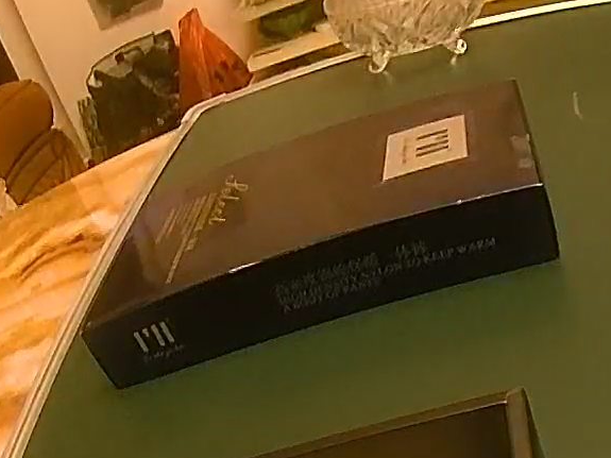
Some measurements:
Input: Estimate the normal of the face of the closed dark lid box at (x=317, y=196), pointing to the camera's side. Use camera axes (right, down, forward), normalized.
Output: (-0.37, -0.82, -0.44)
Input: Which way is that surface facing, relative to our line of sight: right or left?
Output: Left
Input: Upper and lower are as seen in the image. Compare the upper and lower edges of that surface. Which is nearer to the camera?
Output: Lower
